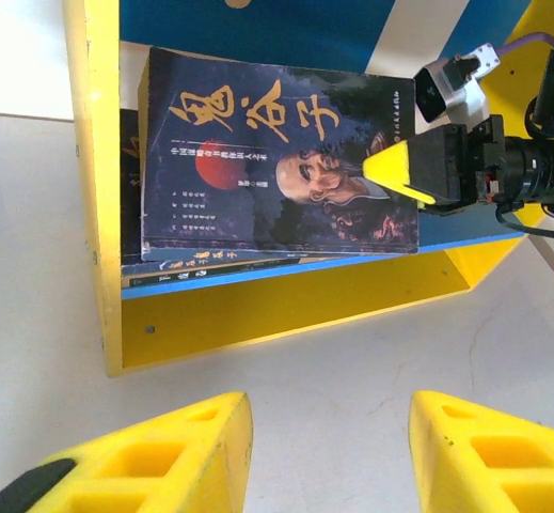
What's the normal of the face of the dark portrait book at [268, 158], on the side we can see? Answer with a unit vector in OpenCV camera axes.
(0.18, -0.07, -0.98)
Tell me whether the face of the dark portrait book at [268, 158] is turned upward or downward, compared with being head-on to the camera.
Up.
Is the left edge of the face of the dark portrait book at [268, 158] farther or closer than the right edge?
Closer.
